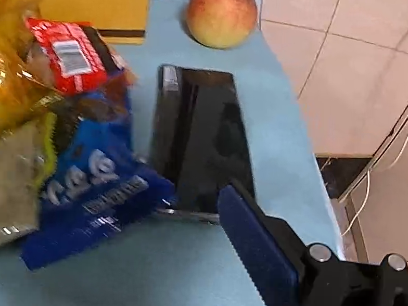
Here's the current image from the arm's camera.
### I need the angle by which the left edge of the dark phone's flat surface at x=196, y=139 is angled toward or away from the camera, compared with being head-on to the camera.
15 degrees toward.

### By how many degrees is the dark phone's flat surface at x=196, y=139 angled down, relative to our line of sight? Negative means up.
-43

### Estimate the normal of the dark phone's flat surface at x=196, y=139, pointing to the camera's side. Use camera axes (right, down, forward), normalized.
(0.21, -0.63, -0.74)

